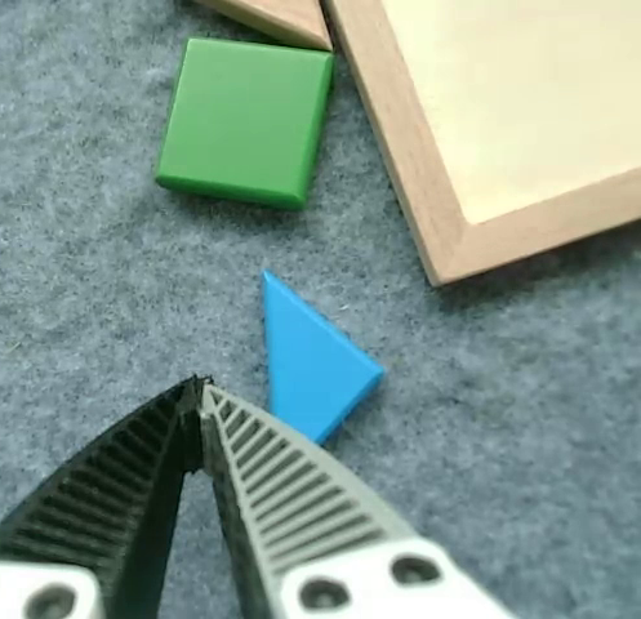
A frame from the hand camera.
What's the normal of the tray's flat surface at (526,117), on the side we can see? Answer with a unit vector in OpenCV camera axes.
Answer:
[0.01, -0.09, -1.00]
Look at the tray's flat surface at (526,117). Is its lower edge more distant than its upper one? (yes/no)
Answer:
No.
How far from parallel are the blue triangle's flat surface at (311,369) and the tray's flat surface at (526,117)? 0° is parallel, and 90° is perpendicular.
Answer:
2°.
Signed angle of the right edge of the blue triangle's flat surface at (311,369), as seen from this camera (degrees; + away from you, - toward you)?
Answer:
-2
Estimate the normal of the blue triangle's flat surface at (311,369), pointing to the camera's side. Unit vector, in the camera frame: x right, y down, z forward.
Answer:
[-0.02, -0.11, -0.99]
